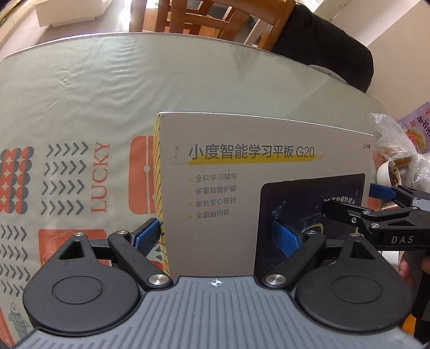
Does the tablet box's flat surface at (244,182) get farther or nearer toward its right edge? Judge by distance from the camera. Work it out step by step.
Normal (right, down, forward): x=0.31, y=0.13, z=-0.94
Result: farther
